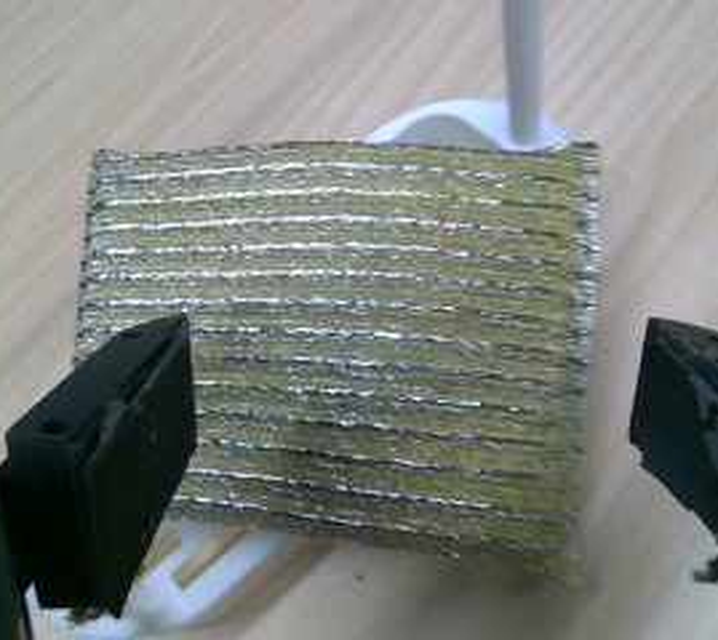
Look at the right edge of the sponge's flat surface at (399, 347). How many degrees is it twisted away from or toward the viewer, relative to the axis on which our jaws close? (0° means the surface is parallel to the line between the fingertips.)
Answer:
7° toward
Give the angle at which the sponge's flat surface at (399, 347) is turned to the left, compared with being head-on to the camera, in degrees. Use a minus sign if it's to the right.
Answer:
3
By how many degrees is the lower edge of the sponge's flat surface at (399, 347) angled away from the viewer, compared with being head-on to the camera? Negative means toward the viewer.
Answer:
-4
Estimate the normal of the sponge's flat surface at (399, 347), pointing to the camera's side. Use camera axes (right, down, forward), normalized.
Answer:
x=-0.12, y=-0.12, z=-0.99
